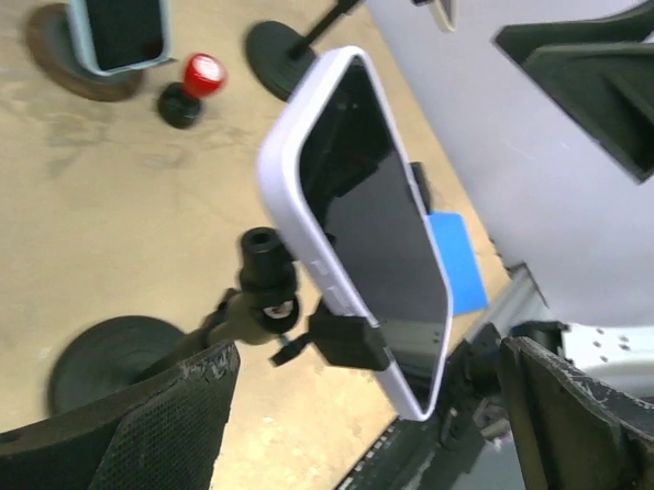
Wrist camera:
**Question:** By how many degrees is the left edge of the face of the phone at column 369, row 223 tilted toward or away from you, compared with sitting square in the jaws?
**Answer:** toward by 69 degrees

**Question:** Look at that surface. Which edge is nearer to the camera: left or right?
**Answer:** left

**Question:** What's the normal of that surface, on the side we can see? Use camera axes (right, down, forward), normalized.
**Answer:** (0.87, -0.04, -0.49)

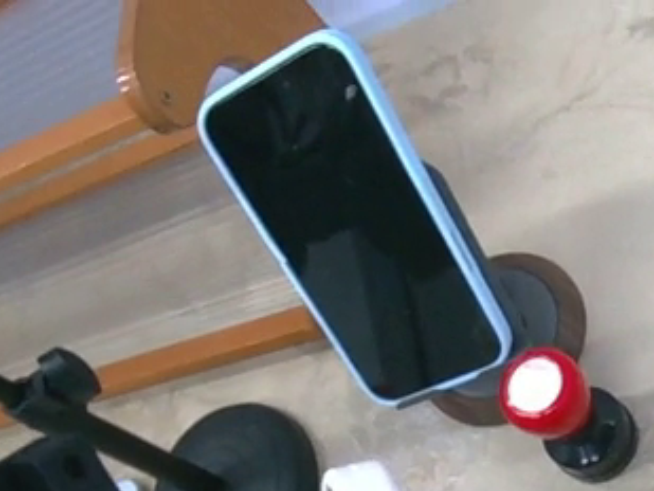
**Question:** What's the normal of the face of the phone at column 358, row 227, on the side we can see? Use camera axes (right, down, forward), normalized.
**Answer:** (-0.32, 0.39, -0.86)

